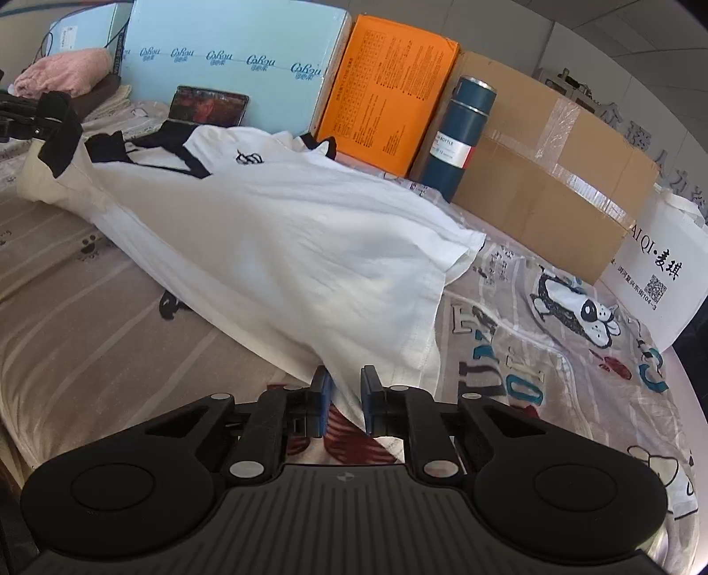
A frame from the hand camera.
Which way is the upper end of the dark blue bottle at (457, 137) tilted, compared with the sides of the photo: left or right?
right

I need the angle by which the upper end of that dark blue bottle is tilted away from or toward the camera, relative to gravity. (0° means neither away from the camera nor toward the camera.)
0 degrees

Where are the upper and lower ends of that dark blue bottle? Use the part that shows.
(480, 80) and (433, 194)

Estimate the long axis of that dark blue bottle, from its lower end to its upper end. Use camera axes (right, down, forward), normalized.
x=0.29, y=-0.76, z=-0.59

